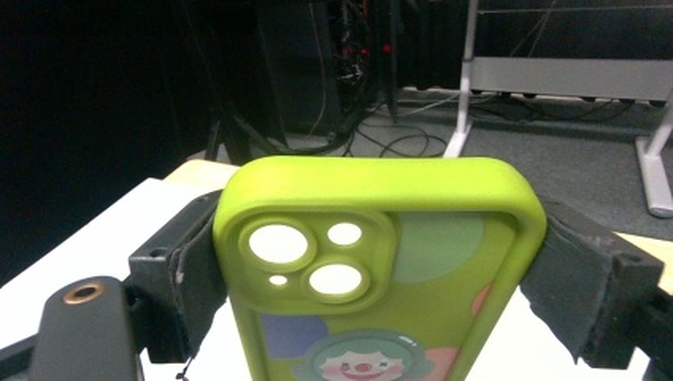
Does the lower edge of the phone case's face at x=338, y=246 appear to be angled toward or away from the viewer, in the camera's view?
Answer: away
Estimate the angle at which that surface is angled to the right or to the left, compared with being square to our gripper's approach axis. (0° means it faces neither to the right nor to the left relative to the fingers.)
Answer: right by 2°
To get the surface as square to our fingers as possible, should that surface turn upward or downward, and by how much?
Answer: turn it up by 16°
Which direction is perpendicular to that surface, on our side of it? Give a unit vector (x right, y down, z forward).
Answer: [0.04, 0.55, -0.83]
